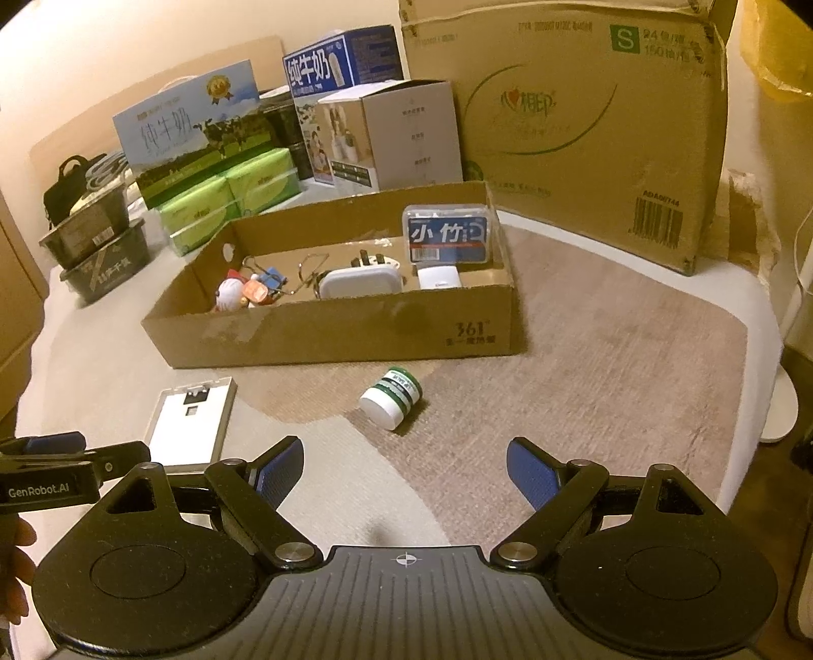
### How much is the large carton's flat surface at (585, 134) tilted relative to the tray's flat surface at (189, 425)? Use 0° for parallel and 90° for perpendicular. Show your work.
Normal (right, down, forward): x=-0.72, y=0.54, z=-0.43
Other normal: x=-0.20, y=-0.73, z=-0.65
Result: 88 degrees.

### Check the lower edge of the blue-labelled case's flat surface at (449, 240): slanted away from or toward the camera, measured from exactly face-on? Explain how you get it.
Normal (right, down, forward): x=-0.05, y=0.61, z=-0.79
Result: Away.

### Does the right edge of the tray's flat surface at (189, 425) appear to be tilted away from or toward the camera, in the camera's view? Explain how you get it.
Normal (right, down, forward): x=-0.20, y=-0.73, z=-0.65
Result: Toward.

